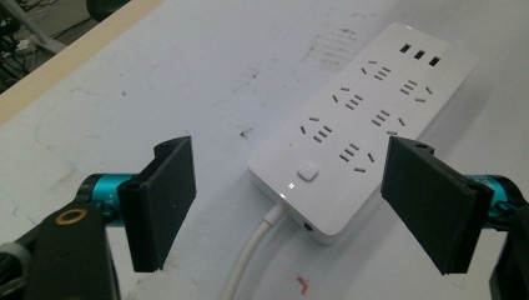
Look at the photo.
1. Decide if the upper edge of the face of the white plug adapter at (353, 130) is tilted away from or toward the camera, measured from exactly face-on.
Away.
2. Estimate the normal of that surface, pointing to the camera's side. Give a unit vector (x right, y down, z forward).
(-0.10, -0.52, -0.85)
